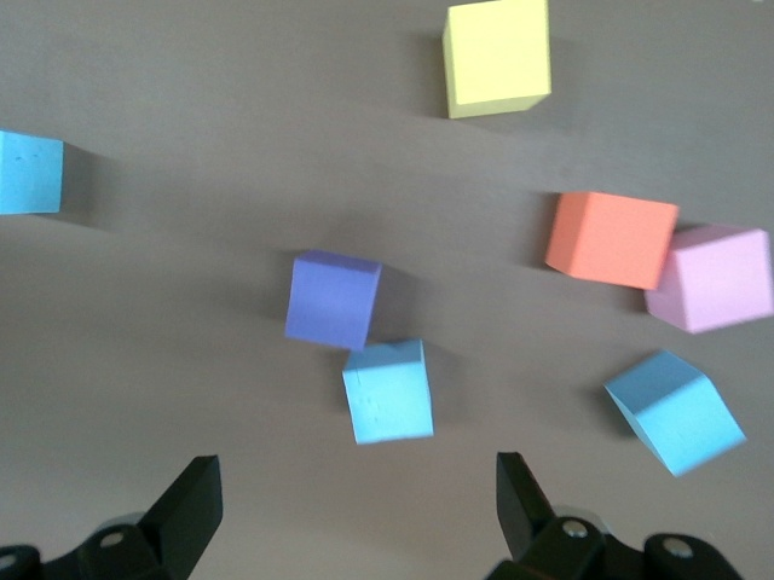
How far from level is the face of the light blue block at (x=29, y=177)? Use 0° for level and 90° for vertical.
89 deg
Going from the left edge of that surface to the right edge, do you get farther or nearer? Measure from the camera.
farther
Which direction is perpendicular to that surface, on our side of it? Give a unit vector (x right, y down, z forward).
x=0.98, y=0.17, z=-0.03
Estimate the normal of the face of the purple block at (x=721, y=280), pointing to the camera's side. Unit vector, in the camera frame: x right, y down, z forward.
x=-0.08, y=0.19, z=-0.98
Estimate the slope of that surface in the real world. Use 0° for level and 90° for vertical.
2 deg
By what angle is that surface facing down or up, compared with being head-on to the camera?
12 deg down
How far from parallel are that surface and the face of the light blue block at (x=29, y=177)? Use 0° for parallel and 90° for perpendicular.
89 deg
